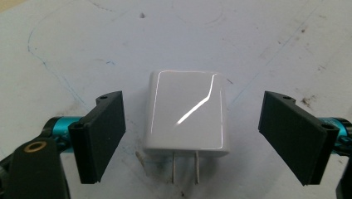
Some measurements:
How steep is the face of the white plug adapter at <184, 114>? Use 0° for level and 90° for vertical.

1°

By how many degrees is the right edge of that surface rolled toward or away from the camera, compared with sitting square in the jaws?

1° away from the camera

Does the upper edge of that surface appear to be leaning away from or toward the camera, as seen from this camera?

away from the camera

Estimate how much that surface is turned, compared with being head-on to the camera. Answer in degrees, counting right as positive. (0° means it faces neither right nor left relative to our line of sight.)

4

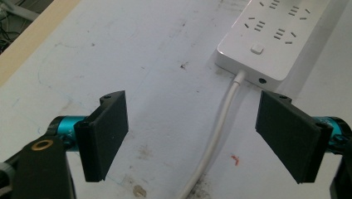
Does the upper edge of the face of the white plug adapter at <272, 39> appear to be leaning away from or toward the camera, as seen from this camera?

away from the camera

